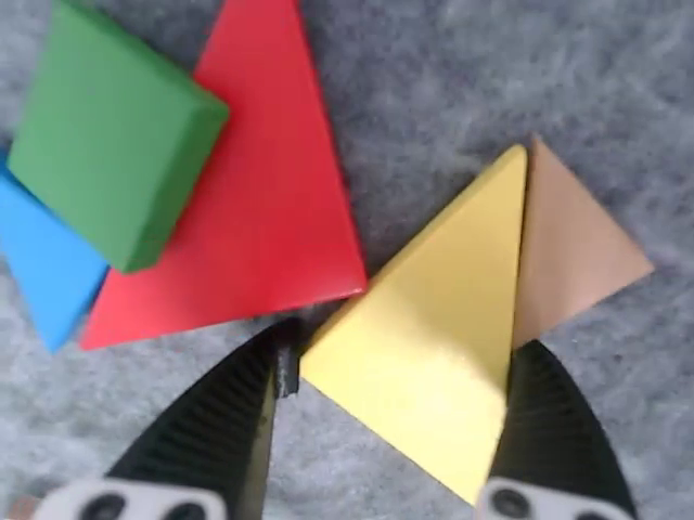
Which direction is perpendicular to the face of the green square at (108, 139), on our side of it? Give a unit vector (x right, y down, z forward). [-0.30, 0.28, -0.91]
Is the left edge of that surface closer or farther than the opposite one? Farther.
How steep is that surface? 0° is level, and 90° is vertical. 15°.
